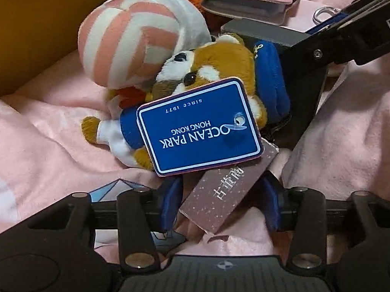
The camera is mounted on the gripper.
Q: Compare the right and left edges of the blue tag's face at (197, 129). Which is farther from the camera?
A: left
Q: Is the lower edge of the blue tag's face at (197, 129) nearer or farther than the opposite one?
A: farther
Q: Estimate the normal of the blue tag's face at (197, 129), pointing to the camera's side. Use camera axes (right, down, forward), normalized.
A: (-0.31, 0.22, -0.93)
